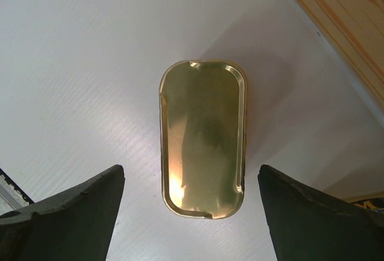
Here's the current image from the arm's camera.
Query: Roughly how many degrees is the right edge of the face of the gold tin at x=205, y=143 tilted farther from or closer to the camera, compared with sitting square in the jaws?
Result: closer to the camera by 10°
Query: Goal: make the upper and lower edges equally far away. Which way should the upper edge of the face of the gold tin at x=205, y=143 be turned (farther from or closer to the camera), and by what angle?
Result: turn it farther from the camera by 10°
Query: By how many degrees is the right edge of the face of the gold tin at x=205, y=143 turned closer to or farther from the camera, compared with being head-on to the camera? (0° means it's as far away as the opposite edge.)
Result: closer to the camera by 6°
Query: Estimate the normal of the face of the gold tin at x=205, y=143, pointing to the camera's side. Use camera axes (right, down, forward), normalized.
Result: [-0.17, 0.13, -0.98]
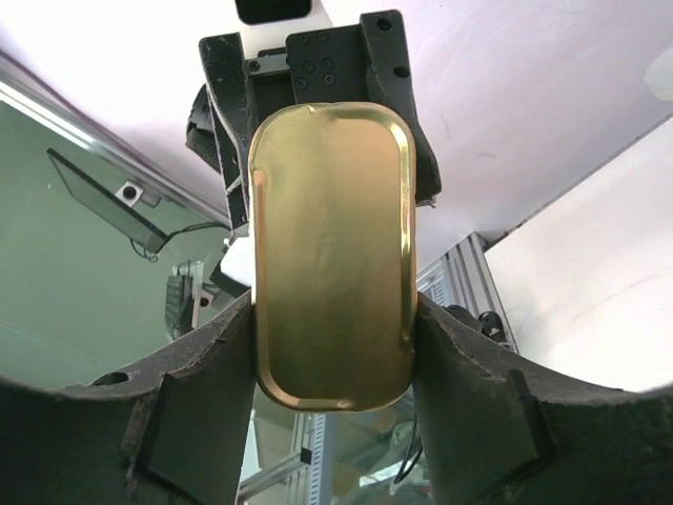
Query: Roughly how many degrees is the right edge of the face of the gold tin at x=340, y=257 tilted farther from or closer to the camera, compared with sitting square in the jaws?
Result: closer to the camera by 2°
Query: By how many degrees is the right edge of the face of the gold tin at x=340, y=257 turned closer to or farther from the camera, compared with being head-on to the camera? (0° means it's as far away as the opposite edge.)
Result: closer to the camera by 1°
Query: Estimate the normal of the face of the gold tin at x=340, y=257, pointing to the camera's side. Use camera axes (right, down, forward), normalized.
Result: [-0.03, 0.04, -1.00]
